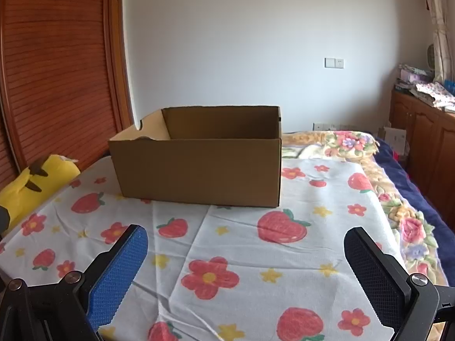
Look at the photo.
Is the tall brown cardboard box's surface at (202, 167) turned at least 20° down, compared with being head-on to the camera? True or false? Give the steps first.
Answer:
Normal (right, down, forward): [-0.17, 0.50, -0.85]
Result: true
